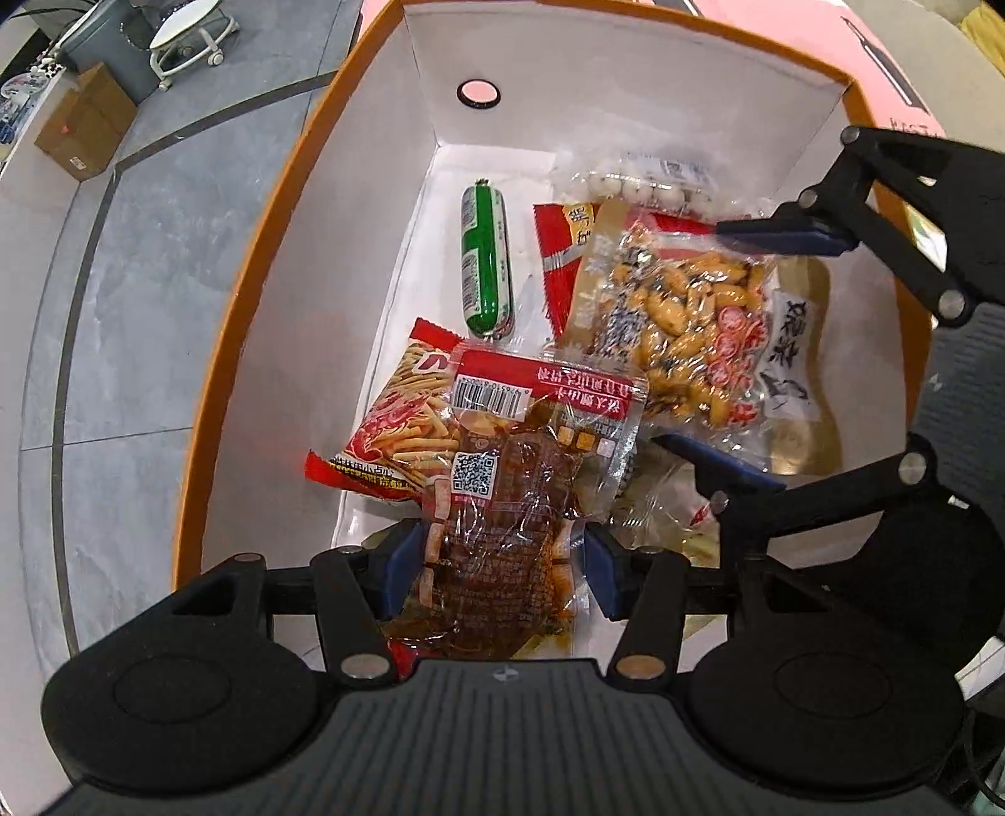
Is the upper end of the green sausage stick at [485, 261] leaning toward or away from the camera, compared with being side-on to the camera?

away from the camera

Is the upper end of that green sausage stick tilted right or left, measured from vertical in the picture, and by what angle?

3 degrees left

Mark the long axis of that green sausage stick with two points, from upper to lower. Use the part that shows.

[481, 179] and [490, 342]

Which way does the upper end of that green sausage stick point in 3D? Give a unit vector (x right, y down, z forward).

[-0.06, -0.98, 0.21]

